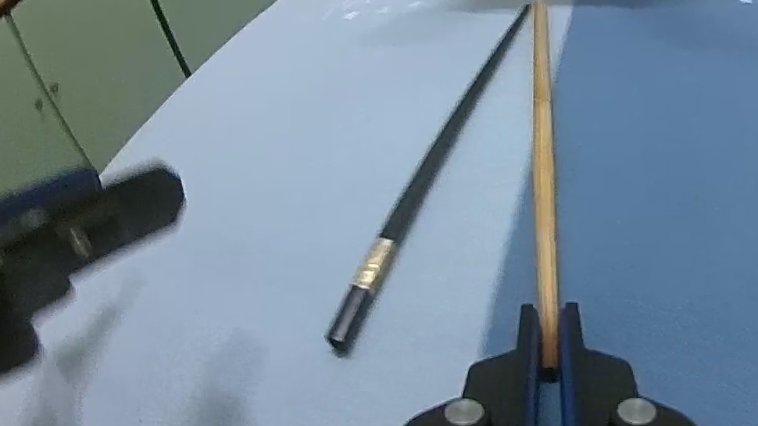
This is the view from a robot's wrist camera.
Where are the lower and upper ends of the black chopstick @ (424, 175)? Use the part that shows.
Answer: (332, 350) and (529, 5)
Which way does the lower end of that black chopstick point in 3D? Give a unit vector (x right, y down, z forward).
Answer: (-0.43, 0.72, -0.54)
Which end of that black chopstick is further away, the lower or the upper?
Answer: The upper end.
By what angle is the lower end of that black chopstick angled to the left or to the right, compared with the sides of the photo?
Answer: To the left by 30 deg.
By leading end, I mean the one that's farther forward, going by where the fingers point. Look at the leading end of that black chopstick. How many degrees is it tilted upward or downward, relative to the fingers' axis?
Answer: Upward by 32 deg.
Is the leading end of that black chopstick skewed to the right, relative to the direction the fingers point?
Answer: Yes.
